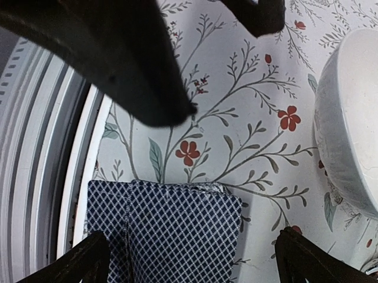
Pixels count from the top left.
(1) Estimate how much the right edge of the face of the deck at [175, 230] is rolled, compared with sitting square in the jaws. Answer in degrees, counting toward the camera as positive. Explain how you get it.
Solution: Normal (right, down, forward): (-0.01, -0.16, -0.99)
Line between the fingertips: (1.00, -0.02, -0.01)
Result: 0
